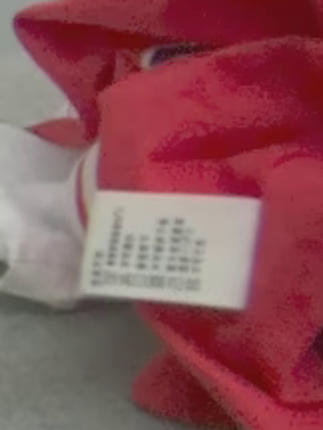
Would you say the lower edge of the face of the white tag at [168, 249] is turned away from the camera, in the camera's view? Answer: nope
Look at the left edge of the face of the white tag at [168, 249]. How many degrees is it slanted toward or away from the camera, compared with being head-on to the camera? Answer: 0°
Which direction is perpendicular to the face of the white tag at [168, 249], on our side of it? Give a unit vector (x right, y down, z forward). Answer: x=0.00, y=-0.20, z=-0.98
